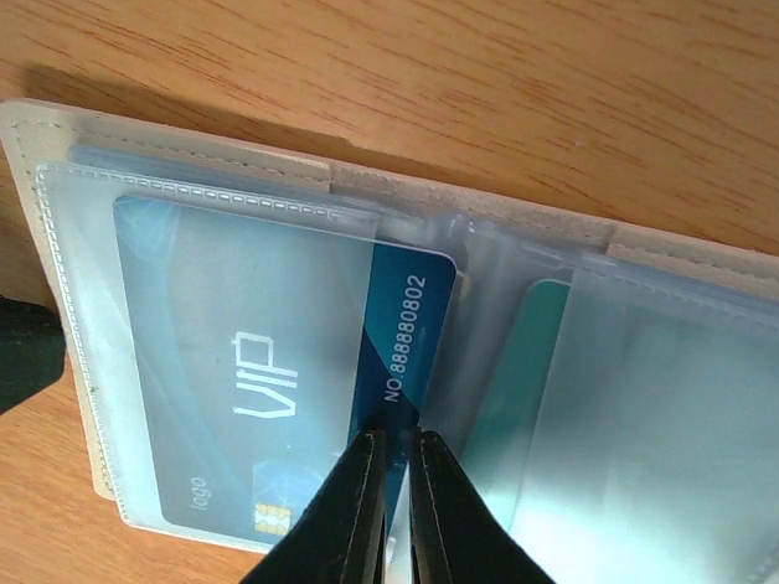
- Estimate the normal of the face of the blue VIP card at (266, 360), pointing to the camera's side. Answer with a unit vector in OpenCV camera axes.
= [-0.15, 0.50, -0.86]
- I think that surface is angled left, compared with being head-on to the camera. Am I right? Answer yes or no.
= yes
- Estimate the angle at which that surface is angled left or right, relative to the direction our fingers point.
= 8° left
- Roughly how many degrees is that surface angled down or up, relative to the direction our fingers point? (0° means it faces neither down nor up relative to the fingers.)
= 3° down
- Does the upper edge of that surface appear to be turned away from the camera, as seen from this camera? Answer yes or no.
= no
